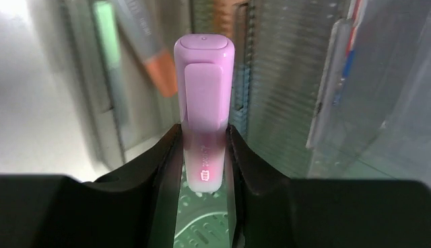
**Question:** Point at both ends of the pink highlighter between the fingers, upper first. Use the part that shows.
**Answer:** (205,34) and (204,191)

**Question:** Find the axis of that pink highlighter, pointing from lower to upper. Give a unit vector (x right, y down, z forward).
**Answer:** x=0.03, y=-0.75, z=-0.67

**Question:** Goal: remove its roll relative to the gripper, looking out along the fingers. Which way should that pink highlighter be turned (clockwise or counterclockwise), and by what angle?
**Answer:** Turn it counterclockwise by 2°

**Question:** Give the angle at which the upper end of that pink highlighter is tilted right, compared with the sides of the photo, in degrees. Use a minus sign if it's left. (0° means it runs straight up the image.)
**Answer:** 1

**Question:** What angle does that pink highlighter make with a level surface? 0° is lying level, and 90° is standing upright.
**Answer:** 5°

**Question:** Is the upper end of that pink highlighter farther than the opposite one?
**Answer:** No

